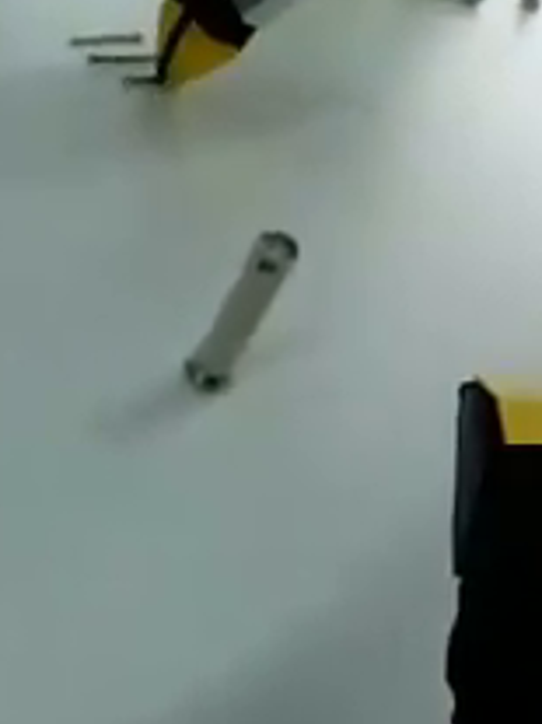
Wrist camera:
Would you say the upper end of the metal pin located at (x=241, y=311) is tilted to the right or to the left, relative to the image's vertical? right
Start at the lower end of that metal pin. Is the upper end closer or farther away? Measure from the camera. closer
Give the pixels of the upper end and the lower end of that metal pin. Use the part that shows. (x=285, y=234) and (x=196, y=387)
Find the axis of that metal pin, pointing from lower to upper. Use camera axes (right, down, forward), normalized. (0.40, -0.61, -0.68)
